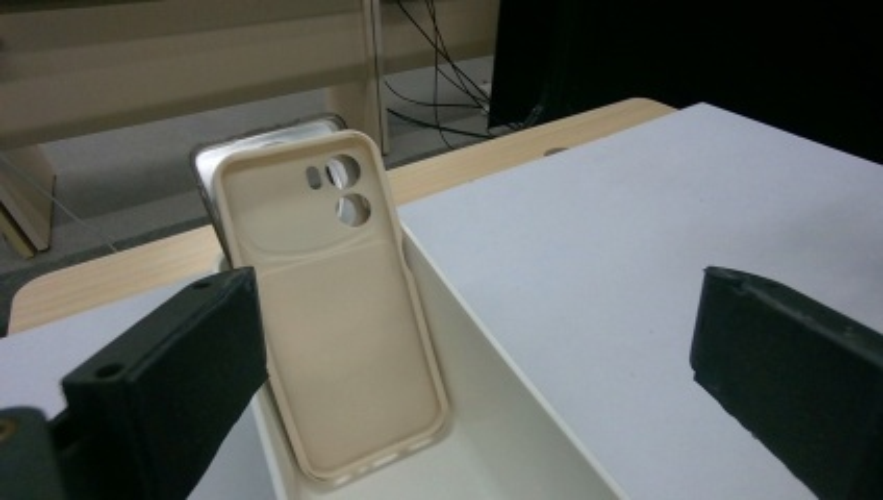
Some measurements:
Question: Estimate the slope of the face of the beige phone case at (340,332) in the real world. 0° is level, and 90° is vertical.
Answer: 51 degrees

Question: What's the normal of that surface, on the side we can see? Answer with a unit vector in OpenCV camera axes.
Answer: (0.30, -0.03, -0.95)

